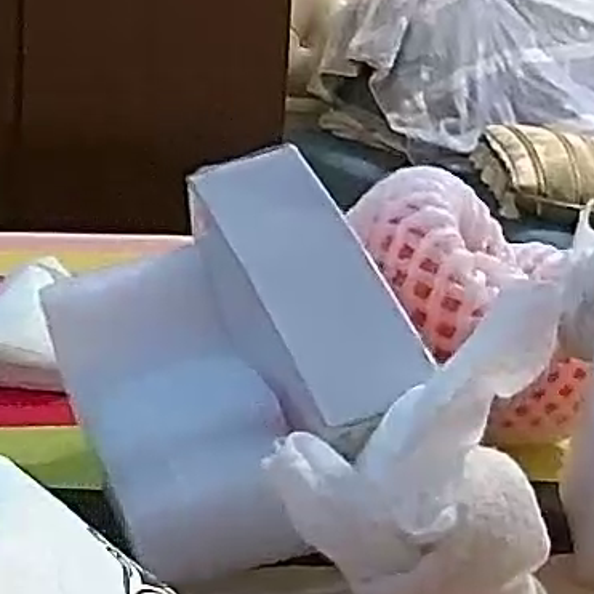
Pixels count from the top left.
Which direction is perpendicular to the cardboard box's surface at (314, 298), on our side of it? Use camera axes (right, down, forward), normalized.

x=0.08, y=-0.59, z=-0.81

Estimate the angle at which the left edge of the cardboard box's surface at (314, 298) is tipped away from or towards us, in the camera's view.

Towards us by 7°.

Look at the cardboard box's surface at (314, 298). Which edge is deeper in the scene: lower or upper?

The upper edge.

